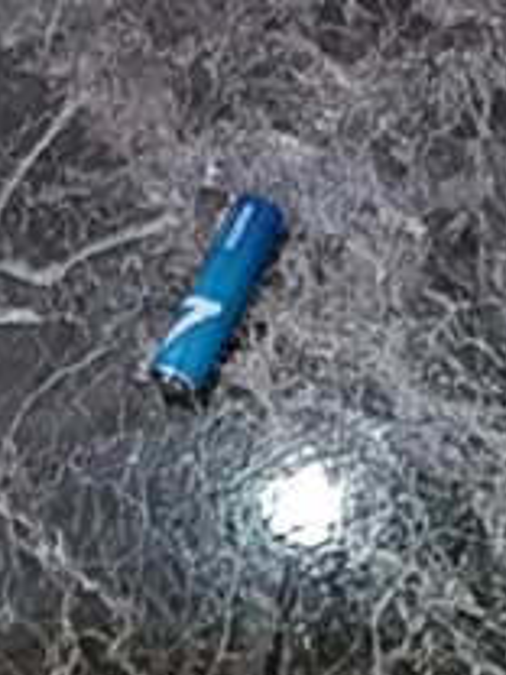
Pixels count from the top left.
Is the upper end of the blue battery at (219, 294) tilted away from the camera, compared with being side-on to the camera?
yes
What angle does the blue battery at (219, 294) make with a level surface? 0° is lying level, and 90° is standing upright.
1 degree
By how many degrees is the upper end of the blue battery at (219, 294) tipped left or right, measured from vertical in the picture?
right by 26 degrees
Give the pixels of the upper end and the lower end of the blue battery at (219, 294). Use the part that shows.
(266, 200) and (173, 389)
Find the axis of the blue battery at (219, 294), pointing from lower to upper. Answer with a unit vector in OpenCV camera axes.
[0.38, -0.84, 0.39]
